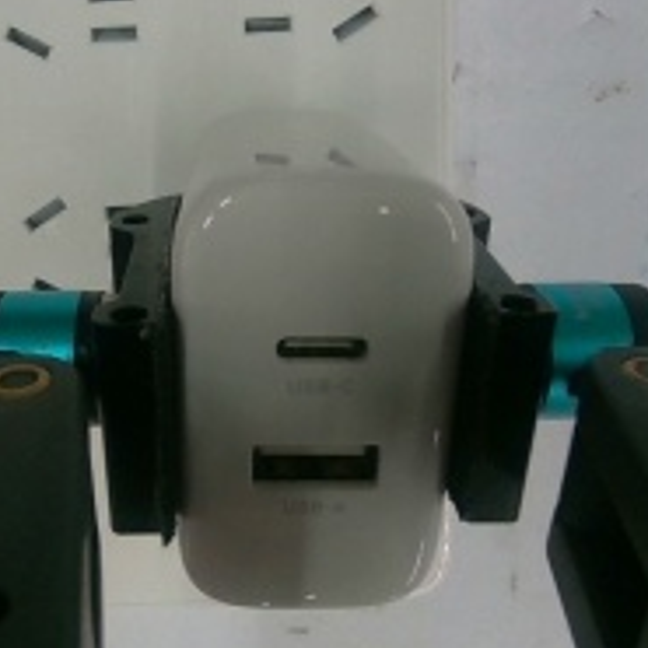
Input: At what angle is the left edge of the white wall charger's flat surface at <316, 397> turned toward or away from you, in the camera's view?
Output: 6° toward
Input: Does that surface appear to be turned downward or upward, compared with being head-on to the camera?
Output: down
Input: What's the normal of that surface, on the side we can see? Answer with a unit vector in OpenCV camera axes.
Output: (0.11, 0.32, -0.94)
